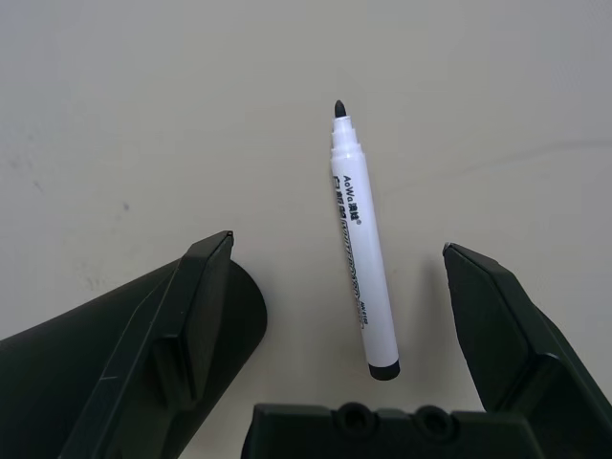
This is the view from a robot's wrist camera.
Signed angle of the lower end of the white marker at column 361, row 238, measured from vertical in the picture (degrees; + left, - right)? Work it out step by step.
Ends: lower column 385, row 380; upper column 336, row 101
Result: -10
